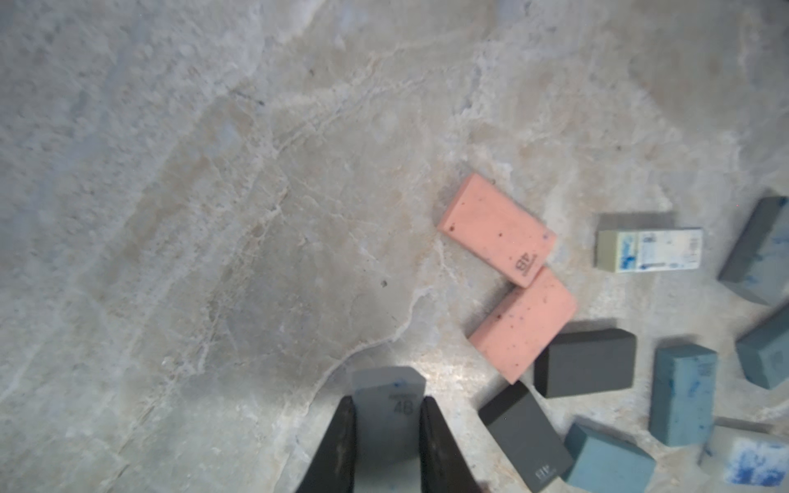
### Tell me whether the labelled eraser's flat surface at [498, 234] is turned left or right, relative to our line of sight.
right

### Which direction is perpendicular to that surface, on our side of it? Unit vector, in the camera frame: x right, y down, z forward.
[0.15, 0.12, -0.98]

